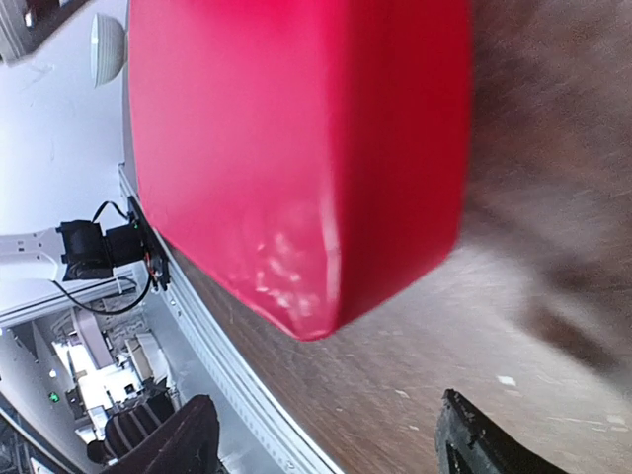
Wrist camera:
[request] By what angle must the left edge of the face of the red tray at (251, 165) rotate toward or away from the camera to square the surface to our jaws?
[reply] turn it 46 deg toward the camera
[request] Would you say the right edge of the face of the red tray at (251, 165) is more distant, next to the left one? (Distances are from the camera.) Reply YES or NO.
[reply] NO
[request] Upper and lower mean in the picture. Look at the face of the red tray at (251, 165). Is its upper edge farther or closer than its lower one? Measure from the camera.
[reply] closer
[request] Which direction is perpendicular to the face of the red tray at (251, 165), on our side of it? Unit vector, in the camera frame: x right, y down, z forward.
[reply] [-0.73, 0.26, -0.63]
